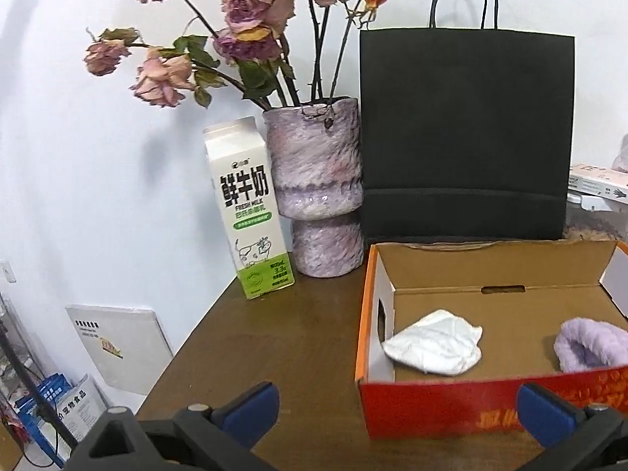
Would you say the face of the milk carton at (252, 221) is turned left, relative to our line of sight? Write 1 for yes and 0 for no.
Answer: 0
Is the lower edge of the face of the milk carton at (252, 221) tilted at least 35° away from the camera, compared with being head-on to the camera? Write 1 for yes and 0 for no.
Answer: 0
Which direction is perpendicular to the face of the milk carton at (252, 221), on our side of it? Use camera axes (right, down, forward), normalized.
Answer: x=0.34, y=0.29, z=-0.89
